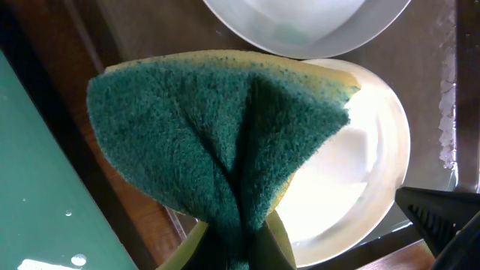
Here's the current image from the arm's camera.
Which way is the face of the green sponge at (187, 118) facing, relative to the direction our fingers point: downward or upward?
up
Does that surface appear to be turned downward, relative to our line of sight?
yes
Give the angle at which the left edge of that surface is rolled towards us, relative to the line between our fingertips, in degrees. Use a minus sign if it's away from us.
-1
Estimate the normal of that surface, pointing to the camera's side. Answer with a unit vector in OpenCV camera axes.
(-0.02, 0.22, -0.97)
